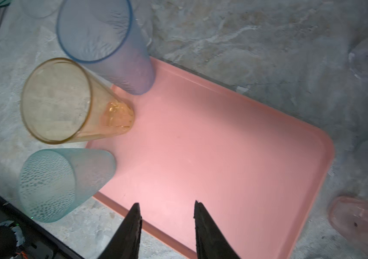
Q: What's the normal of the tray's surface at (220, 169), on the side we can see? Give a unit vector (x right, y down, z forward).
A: [0.01, -0.06, -1.00]
